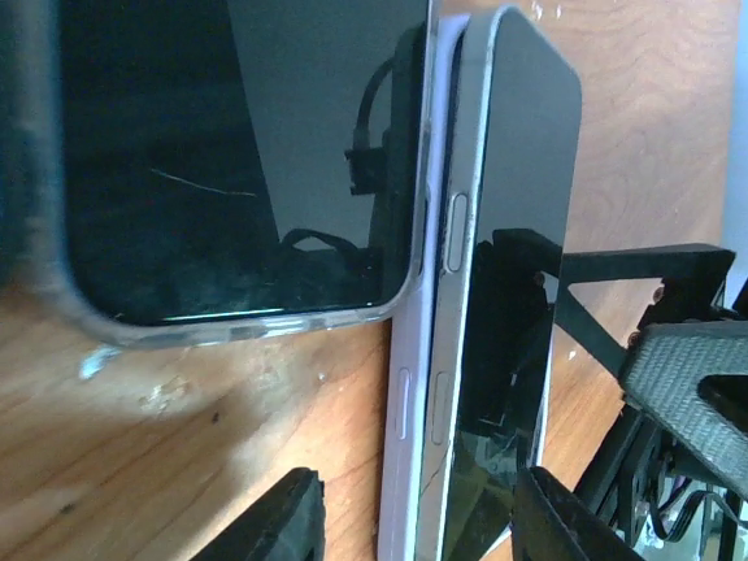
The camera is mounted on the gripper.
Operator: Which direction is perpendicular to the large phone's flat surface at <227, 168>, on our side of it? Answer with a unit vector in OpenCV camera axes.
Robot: (0.72, 0.09, -0.68)
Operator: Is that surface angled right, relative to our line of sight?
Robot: Yes
